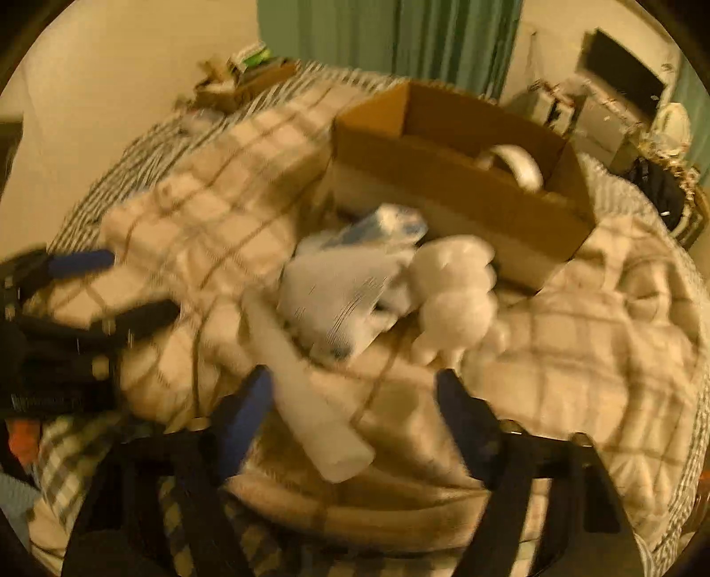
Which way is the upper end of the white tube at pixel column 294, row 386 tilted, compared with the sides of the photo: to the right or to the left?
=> to the left
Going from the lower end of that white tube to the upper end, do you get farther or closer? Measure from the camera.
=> farther
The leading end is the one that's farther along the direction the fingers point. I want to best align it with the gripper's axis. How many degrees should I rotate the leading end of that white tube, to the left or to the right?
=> turn it 34 degrees to the right
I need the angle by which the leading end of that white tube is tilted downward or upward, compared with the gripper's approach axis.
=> 25 degrees upward
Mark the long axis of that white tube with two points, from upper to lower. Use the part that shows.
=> column 247, row 289 and column 349, row 478
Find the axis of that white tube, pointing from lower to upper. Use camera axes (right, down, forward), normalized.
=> (-0.52, -0.53, 0.67)
